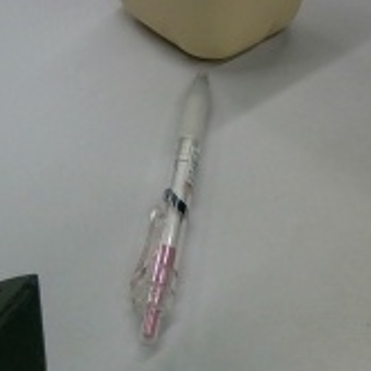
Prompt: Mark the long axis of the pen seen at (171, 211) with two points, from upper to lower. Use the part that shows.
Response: (207, 74) and (138, 341)

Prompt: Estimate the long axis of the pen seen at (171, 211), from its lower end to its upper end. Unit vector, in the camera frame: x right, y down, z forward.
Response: [0.18, -0.73, 0.66]

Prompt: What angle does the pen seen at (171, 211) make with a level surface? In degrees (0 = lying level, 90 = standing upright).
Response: 1°

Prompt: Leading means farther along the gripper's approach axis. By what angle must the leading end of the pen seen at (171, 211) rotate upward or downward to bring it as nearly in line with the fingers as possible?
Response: turn it 40° down

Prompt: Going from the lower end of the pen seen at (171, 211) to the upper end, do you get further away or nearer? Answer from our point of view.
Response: further away

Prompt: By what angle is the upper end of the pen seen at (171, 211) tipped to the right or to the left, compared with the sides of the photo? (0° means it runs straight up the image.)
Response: 14° right

